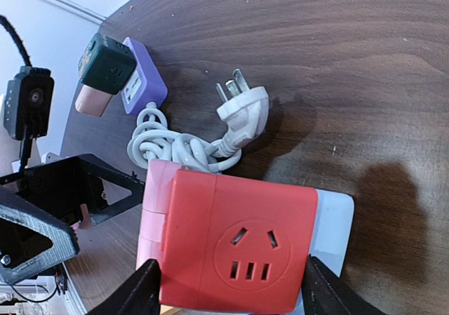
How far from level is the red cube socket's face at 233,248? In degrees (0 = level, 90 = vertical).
43 deg
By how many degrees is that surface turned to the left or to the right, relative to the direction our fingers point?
7 deg right
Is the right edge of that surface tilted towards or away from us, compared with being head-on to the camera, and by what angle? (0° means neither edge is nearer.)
7 deg away
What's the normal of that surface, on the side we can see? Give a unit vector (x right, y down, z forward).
(0.08, -0.11, -0.99)
